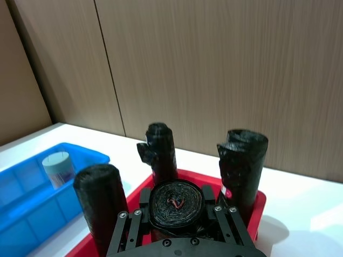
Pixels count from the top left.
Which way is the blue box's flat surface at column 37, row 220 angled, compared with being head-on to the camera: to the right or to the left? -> Right
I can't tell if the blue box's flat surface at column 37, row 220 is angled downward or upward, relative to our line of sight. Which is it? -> Down
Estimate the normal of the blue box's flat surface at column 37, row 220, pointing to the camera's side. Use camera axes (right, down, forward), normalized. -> (0.84, 0.18, -0.52)
